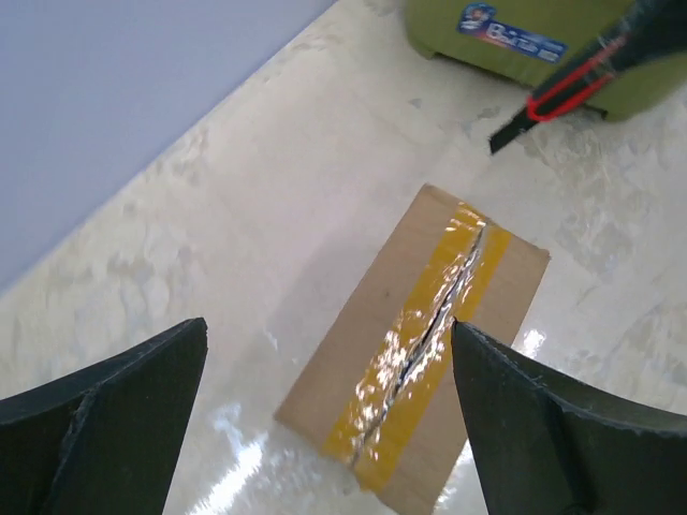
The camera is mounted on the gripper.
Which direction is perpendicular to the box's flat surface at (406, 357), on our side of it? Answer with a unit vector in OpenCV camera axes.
(0.07, -0.33, -0.94)
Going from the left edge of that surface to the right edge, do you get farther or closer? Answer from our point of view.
farther
